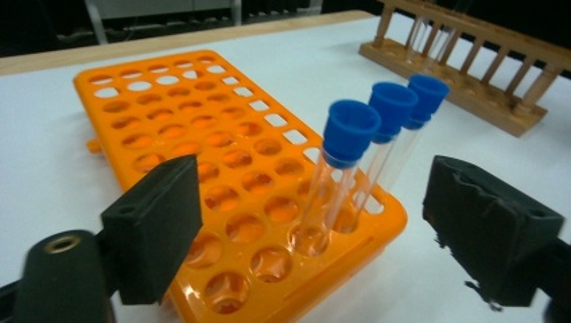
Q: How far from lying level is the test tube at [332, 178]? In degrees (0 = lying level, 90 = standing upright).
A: 87 deg
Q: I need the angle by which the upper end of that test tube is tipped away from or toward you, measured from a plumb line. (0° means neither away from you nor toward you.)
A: 2 deg toward me
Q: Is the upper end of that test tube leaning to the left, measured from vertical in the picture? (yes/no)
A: No
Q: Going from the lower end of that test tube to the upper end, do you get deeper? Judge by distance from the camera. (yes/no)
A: No
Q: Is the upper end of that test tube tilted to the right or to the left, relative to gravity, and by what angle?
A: 2 deg to the right
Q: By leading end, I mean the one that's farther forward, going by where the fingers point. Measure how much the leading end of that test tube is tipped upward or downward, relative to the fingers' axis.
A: 63 deg downward
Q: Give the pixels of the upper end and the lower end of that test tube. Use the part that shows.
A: [359, 102] and [304, 254]
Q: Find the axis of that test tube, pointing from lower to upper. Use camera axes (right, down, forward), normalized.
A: (0.12, -0.70, -0.71)
